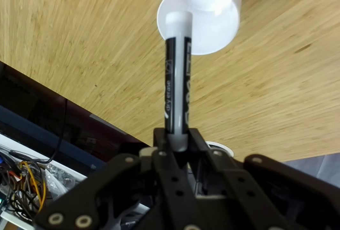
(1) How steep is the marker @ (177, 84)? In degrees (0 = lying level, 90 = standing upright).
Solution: 48 degrees
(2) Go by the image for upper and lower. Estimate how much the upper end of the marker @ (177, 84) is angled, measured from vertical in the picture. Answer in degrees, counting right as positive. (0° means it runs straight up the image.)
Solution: 1
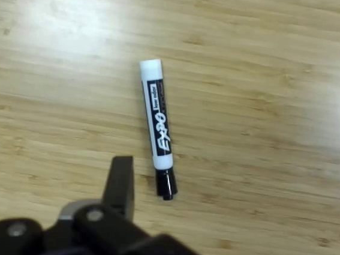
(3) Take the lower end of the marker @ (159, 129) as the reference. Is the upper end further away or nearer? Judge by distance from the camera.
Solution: nearer
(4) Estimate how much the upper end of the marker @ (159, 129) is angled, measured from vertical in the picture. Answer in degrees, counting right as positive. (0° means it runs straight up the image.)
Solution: -7
